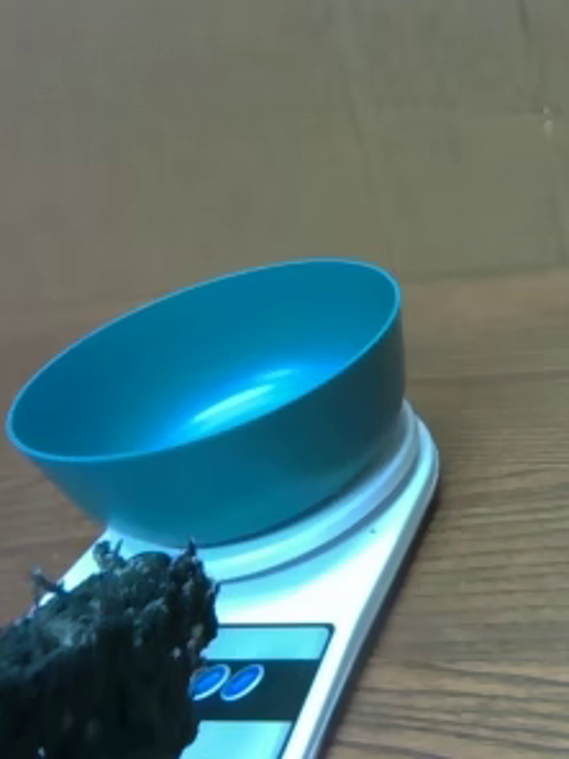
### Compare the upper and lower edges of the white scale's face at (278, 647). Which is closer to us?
lower

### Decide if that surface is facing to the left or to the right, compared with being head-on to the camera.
left

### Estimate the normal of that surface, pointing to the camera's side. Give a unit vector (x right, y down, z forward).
(-0.35, -0.78, -0.52)

